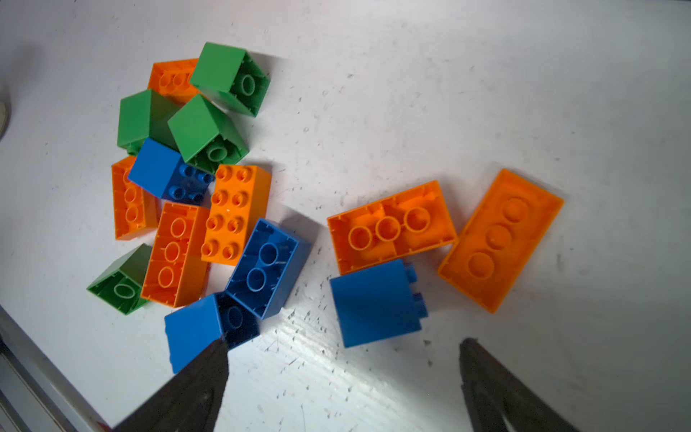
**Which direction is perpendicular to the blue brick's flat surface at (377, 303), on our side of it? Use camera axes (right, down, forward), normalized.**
[-0.24, -0.15, -0.96]

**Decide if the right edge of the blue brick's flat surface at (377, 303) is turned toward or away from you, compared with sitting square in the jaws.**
Toward me

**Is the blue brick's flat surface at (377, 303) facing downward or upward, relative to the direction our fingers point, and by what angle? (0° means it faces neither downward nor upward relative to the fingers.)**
Upward by 37°

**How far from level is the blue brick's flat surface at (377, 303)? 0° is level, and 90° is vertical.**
1°

